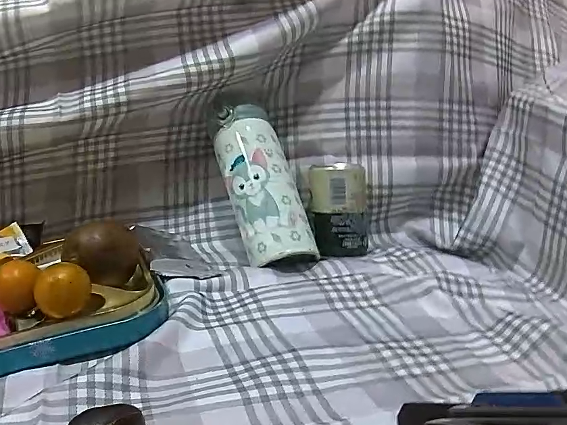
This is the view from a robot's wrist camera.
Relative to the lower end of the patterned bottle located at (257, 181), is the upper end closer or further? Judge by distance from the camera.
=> further
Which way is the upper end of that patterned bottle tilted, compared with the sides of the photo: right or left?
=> left
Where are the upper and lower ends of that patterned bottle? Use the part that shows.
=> (228, 97) and (284, 267)
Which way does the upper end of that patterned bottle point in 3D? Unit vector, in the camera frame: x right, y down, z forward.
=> x=-0.27, y=-0.88, z=0.39
